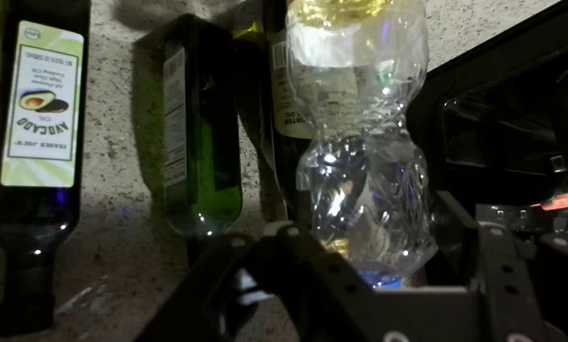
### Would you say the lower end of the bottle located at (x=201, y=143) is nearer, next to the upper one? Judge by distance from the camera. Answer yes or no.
Yes

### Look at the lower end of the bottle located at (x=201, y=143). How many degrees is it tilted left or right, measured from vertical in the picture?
2 degrees right

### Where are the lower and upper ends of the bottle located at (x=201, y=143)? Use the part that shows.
(x=205, y=263) and (x=197, y=15)

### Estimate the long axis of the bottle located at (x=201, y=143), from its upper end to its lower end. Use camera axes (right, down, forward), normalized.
(0.07, 0.98, -0.18)

